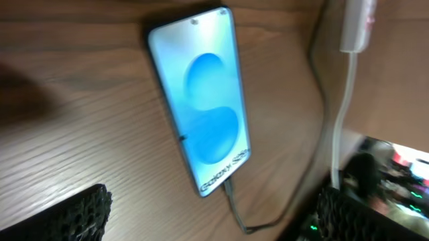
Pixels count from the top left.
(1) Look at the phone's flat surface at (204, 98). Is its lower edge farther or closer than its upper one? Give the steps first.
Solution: Normal (right, down, forward): [0.69, 0.25, -0.68]
Result: farther
